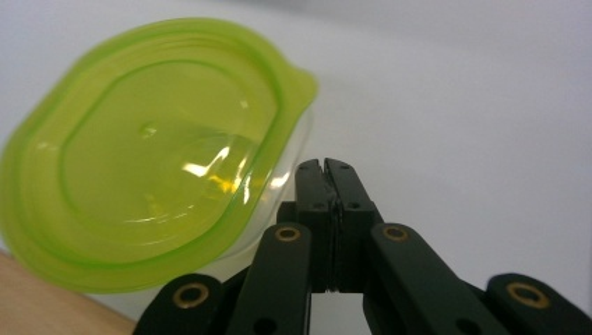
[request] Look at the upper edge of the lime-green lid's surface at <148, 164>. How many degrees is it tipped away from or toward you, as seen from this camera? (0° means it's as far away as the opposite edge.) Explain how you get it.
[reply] Normal (right, down, forward): [-0.05, -0.36, -0.93]
Result: 24° away.
